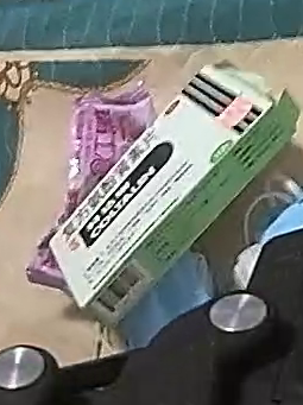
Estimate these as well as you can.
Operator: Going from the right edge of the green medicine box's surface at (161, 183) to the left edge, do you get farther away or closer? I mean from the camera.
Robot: farther away
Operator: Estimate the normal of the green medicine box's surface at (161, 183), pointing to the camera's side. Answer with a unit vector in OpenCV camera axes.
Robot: (-0.64, -0.56, -0.52)
